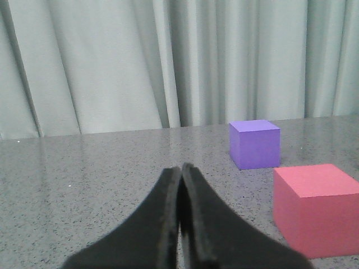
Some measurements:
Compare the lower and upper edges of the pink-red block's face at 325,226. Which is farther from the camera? Lower
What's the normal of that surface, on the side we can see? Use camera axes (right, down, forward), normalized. x=0.00, y=0.29, z=-0.96
